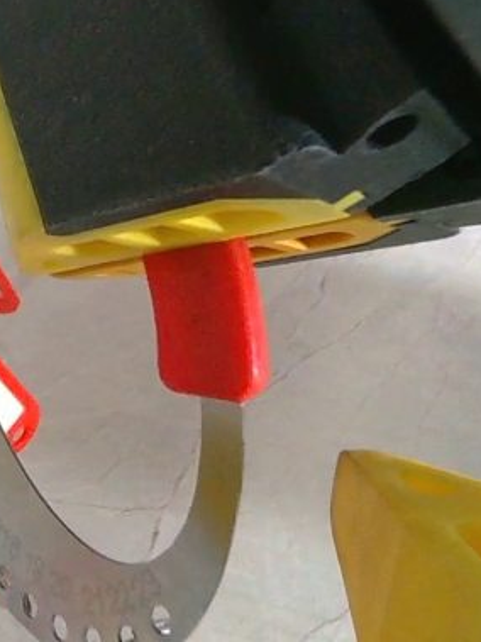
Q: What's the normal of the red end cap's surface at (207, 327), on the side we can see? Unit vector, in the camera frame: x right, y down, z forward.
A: x=-0.50, y=0.08, z=-0.86
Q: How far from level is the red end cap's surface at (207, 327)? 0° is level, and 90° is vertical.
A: 48 degrees
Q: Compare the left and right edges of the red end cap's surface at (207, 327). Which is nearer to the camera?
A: right
